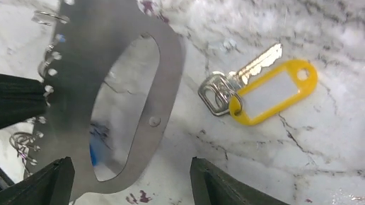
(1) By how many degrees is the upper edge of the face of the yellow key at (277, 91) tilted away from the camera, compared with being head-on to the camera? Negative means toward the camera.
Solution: 0
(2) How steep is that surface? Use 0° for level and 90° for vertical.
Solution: 2 deg
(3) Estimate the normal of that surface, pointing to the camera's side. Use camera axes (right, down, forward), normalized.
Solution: [-0.32, 0.04, -0.95]
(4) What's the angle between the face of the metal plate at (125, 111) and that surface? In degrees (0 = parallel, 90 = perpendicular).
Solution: 2 deg
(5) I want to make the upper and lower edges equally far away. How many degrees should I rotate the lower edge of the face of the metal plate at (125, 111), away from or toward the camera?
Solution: turn it 6 deg toward the camera
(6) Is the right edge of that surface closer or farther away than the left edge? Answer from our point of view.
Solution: closer
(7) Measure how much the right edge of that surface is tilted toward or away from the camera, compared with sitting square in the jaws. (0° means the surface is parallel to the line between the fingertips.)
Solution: 28 deg toward the camera
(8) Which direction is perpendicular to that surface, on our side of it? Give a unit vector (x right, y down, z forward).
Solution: [-0.34, 0.06, -0.94]
